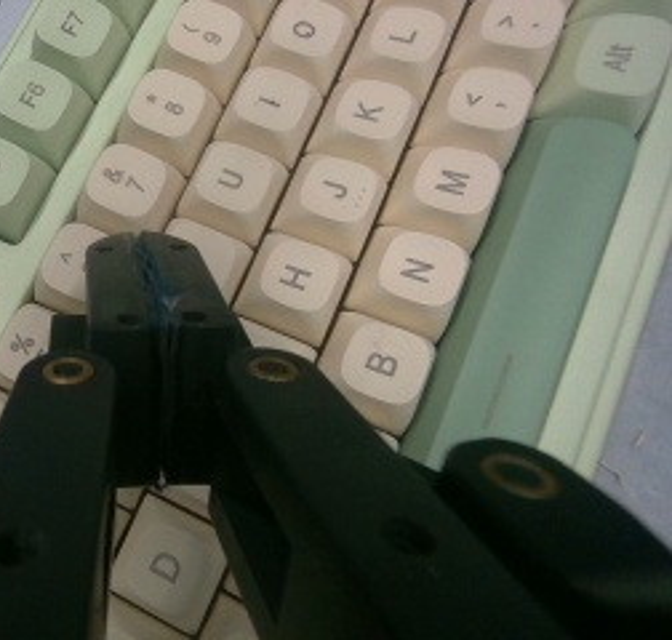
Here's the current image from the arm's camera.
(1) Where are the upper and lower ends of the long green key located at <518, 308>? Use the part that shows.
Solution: <593, 119> and <453, 474>
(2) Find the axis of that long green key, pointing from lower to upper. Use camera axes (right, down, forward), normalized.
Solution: [0.37, -0.87, 0.34]
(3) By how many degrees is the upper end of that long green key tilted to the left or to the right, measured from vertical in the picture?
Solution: Right by 21°
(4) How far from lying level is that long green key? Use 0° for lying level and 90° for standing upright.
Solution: 0°
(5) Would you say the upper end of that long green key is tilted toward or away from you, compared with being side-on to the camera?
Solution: Away
